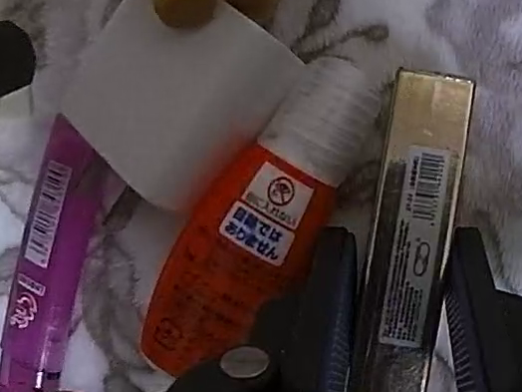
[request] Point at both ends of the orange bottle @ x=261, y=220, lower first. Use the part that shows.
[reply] x=164, y=371 and x=360, y=69
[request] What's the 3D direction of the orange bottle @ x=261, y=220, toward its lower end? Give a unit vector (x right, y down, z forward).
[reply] (-0.55, 0.83, 0.07)
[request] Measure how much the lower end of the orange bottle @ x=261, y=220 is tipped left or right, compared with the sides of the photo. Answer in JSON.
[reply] {"direction": "left", "degrees": 33}
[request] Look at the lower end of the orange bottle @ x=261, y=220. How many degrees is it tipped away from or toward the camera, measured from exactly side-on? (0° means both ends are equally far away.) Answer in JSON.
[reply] {"direction": "away", "degrees": 6}
